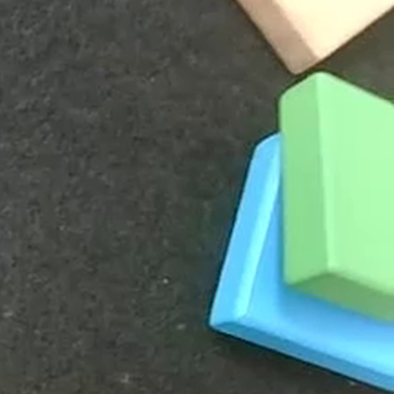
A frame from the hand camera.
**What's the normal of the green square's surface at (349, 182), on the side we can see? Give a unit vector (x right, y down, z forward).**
(0.62, -0.31, -0.72)

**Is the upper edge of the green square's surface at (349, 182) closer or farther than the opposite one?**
Farther.

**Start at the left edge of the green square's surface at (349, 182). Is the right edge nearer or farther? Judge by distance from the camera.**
Farther.

